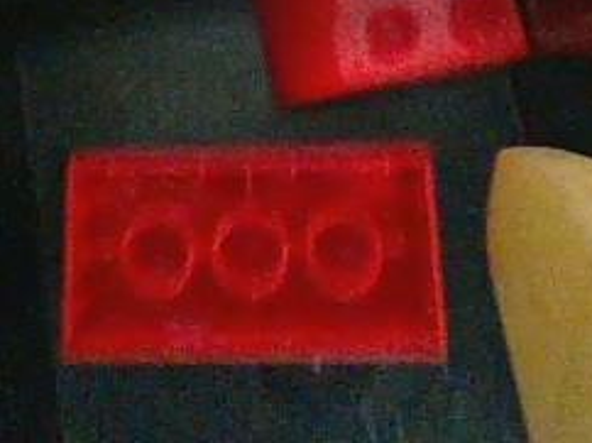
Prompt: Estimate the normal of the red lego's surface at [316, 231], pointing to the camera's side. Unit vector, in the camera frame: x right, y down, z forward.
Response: (-0.07, -0.15, -0.99)

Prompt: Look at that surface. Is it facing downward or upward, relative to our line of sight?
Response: Upward.

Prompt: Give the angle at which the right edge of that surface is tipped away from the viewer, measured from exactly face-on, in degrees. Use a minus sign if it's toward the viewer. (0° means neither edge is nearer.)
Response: -3

